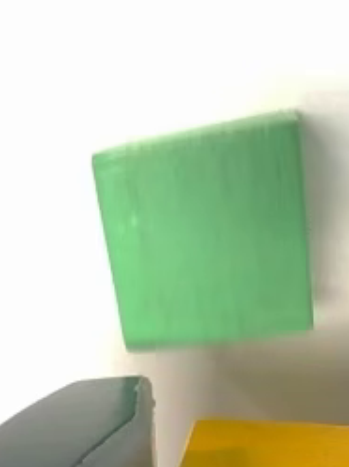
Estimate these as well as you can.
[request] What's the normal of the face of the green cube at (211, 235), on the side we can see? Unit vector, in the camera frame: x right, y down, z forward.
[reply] [-0.11, 0.17, -0.98]
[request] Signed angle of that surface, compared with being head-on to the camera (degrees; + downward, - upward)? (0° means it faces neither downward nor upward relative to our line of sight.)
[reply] 10
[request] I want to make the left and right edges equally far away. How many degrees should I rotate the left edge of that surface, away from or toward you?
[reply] turn it toward me by 4 degrees
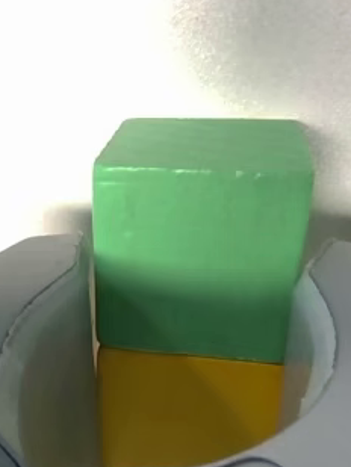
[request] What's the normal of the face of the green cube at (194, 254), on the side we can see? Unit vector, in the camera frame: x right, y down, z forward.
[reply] [-0.13, 0.35, -0.93]
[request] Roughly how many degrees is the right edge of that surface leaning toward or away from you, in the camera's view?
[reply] toward by 6 degrees
